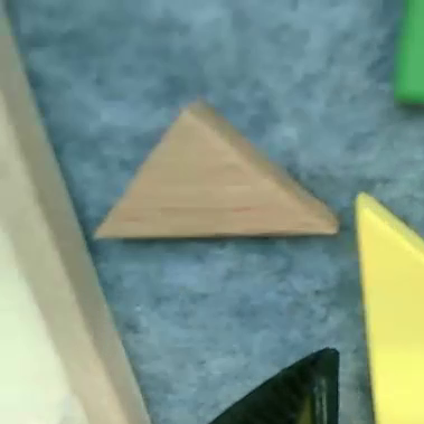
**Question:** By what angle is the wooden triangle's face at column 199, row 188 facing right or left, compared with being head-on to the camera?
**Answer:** left by 20°

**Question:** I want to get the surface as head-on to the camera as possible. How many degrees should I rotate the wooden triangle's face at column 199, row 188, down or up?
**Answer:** turn it up by 21°

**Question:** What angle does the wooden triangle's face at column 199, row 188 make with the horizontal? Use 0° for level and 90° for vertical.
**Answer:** 1°

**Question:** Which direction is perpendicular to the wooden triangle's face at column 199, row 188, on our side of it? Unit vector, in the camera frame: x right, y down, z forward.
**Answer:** [-0.30, 0.38, -0.88]

